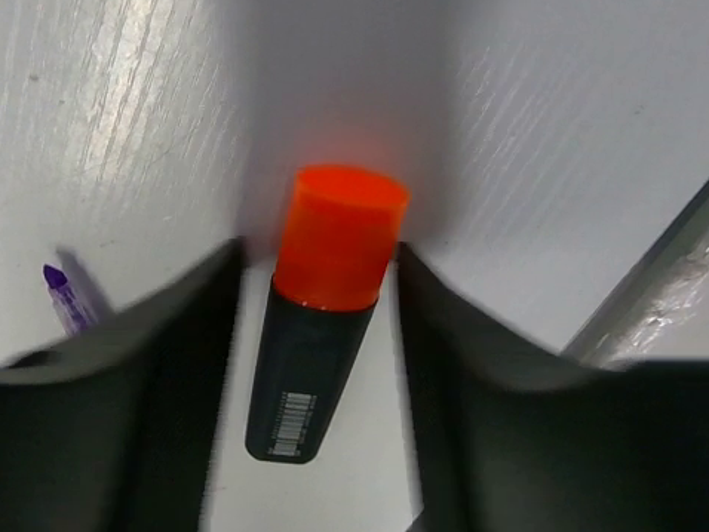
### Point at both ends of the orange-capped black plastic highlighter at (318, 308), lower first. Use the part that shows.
(279, 465) and (354, 167)

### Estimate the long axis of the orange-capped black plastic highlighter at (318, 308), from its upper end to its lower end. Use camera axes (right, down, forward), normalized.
x=-0.21, y=0.76, z=0.61

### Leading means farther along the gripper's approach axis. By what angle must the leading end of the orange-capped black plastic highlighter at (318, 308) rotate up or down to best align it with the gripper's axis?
turn it down by 70°

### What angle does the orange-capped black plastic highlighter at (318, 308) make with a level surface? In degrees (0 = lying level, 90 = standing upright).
1°

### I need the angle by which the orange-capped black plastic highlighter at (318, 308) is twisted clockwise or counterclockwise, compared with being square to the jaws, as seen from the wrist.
clockwise by 12°

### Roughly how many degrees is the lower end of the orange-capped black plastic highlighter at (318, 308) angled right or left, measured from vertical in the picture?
left by 14°

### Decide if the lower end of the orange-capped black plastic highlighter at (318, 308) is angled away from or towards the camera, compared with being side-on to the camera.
away

